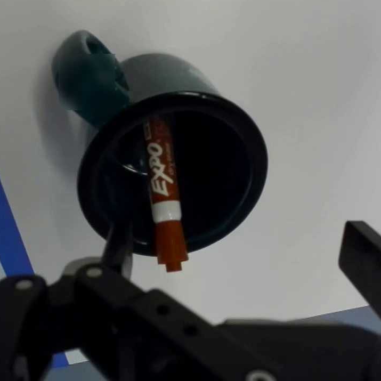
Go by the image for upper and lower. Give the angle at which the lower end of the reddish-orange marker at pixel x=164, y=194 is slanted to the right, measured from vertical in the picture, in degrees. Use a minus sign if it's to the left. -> 5
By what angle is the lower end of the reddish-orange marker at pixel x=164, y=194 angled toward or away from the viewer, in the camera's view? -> 11° toward
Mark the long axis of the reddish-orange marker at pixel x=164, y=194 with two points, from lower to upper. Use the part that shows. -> x=172, y=271 and x=157, y=116
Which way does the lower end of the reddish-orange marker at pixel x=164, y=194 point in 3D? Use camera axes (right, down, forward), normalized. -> (0.11, 0.98, -0.18)
